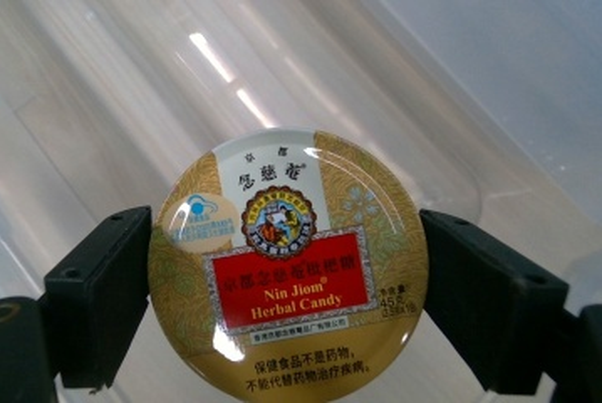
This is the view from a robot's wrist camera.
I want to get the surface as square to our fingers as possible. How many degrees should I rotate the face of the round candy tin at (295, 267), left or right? turn it right by 2°
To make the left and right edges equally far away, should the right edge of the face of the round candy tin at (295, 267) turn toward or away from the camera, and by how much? turn it toward the camera by 6°
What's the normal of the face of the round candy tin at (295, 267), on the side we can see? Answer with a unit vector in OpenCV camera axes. (0.13, -0.04, -0.99)
